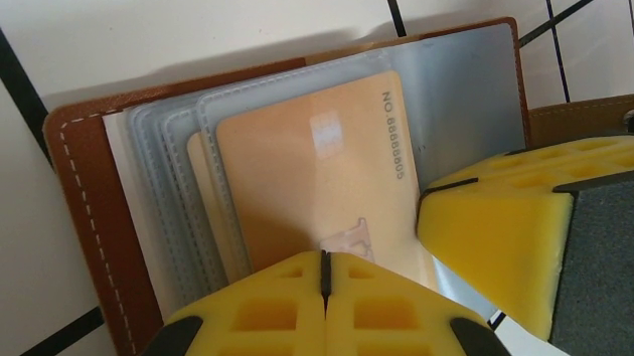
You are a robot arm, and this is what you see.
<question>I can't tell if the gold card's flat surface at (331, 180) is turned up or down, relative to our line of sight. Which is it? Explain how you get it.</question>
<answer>Normal (right, down, forward): x=0.54, y=0.13, z=-0.83
Result: Down.</answer>
